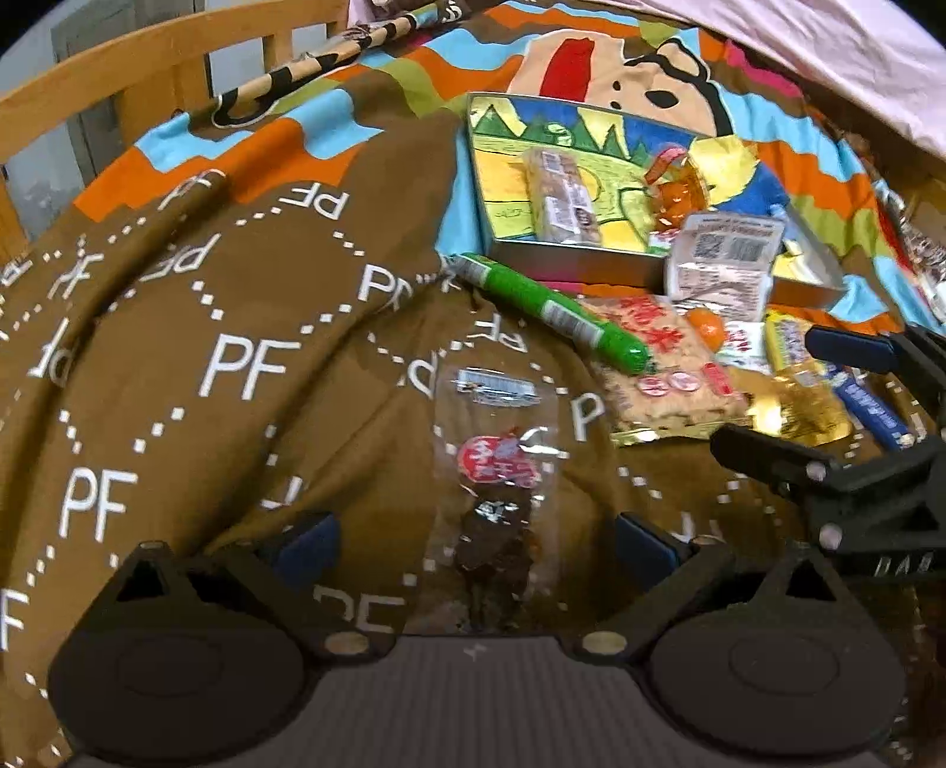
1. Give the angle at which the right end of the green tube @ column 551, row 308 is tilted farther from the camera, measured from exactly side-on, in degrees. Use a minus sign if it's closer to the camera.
-33
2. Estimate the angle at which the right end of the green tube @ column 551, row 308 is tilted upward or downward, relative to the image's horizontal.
30 deg down
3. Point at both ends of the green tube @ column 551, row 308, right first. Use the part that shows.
column 647, row 367 and column 451, row 254
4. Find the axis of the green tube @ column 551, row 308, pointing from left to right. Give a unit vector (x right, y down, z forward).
[0.65, 0.52, -0.56]
